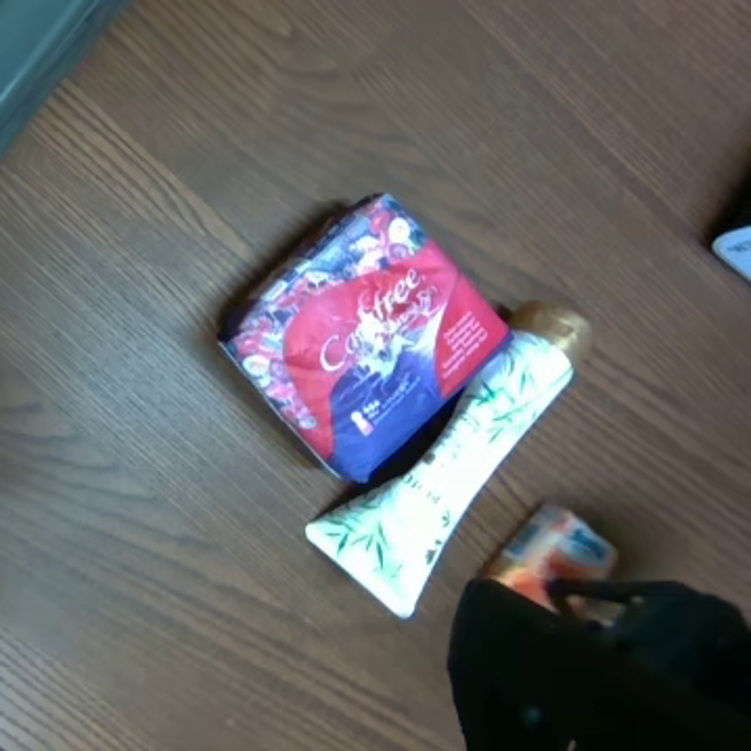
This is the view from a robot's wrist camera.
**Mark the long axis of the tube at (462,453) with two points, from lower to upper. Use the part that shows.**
(357,580) and (578,313)

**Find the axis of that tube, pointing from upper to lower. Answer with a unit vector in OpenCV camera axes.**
[-0.59, 0.75, -0.30]

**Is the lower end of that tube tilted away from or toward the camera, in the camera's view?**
toward

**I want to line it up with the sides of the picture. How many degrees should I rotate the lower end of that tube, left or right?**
turn it 40 degrees right

